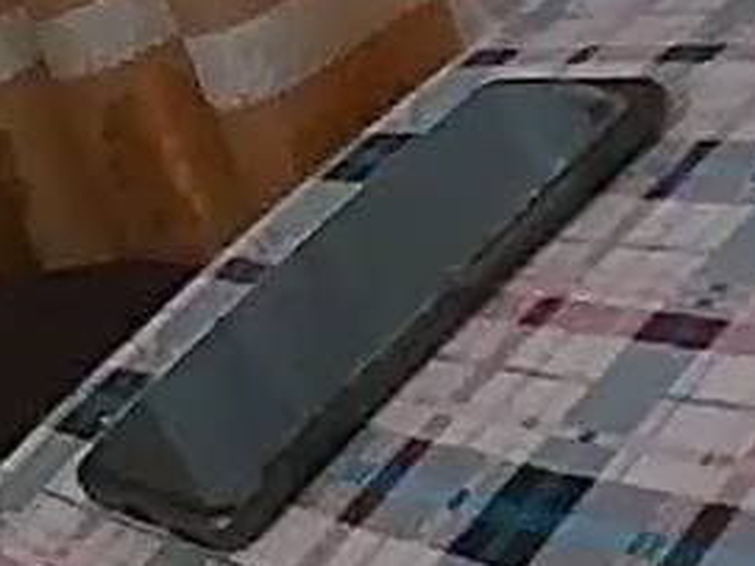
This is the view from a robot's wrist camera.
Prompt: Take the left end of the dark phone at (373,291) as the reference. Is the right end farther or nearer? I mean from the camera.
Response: farther

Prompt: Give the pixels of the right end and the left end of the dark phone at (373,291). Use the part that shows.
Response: (639,56) and (125,541)

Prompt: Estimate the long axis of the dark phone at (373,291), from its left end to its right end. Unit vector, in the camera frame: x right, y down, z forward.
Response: [0.69, -0.59, 0.42]

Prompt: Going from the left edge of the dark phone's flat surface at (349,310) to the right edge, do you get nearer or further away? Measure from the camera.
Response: nearer

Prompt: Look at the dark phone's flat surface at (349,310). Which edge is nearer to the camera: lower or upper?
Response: the lower edge

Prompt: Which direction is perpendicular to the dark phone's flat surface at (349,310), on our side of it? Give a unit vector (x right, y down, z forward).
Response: [-0.44, -0.80, -0.40]

